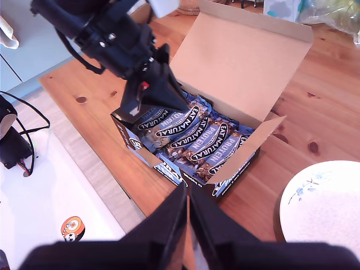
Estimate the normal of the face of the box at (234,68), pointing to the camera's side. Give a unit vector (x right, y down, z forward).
x=-0.50, y=-0.23, z=-0.83
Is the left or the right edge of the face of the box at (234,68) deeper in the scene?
The left edge.
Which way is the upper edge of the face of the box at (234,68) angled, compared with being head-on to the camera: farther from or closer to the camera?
Farther from the camera.
